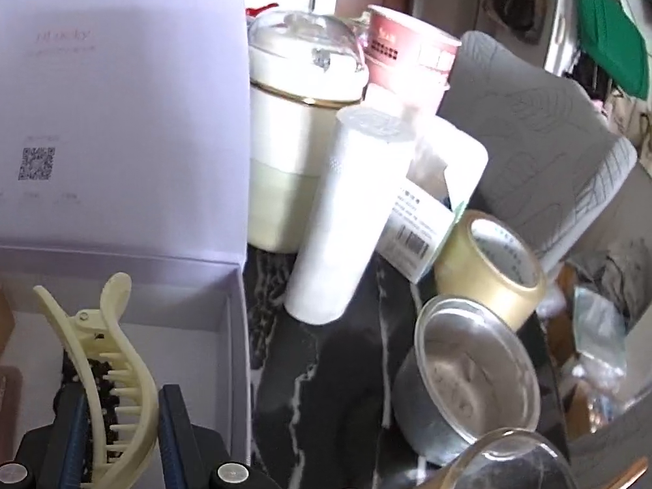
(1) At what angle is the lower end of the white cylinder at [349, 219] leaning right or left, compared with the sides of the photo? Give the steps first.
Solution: Ends: lower [306, 324]; upper [383, 111]
Result: Left by 20 deg.
